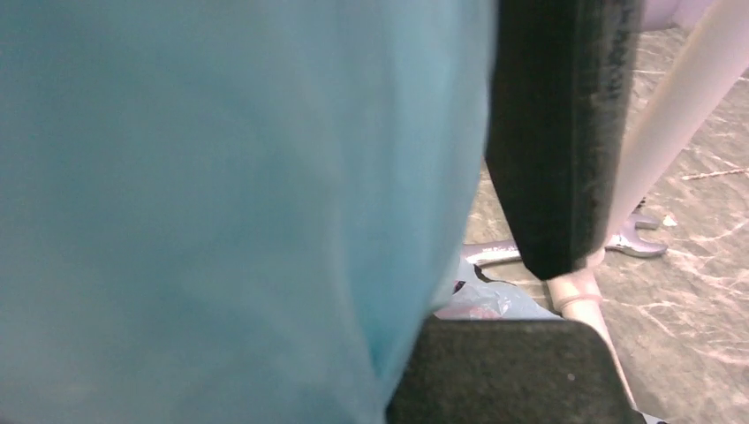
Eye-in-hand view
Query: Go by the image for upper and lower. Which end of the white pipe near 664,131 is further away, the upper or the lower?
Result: The lower end
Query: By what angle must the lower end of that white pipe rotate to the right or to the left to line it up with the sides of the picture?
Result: Turn it 31 degrees to the right
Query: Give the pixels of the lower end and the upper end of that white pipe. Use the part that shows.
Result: 604,232 and 745,0
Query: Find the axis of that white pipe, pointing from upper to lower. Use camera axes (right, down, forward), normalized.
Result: (0.09, 0.64, 0.76)
